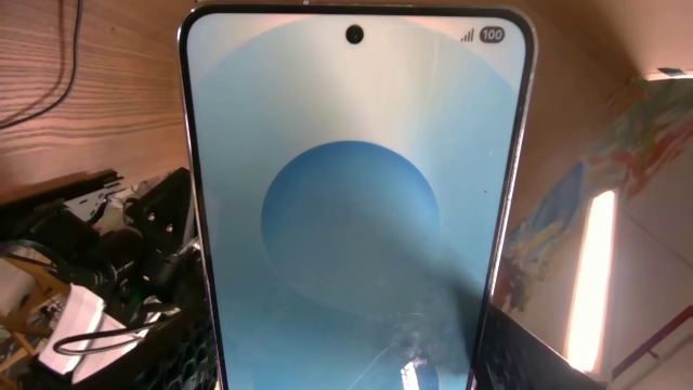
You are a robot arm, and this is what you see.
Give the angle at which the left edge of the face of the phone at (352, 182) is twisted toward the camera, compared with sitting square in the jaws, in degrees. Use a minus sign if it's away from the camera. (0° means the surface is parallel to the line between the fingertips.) -1
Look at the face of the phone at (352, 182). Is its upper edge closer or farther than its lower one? closer
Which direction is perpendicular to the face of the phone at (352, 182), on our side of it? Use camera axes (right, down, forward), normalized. (-0.01, 0.29, -0.96)
